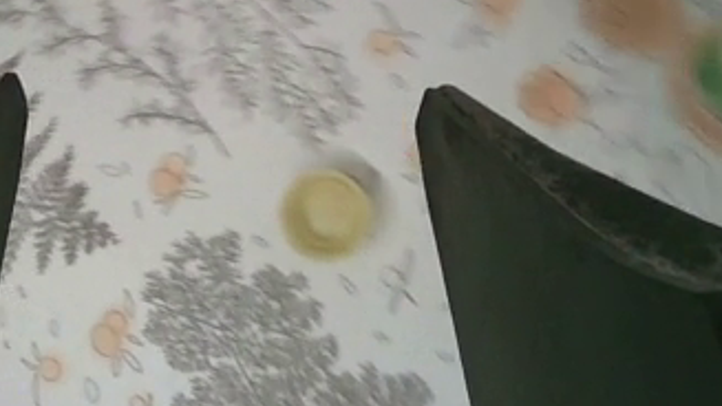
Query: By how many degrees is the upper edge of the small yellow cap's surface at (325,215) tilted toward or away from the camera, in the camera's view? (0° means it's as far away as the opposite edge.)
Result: Toward by 3 degrees
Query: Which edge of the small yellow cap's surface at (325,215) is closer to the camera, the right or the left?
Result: Right
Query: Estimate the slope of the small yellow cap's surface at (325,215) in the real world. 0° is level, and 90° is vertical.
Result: 0 degrees
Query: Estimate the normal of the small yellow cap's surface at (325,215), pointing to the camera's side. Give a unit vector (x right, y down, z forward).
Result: (-0.13, 0.04, -0.99)
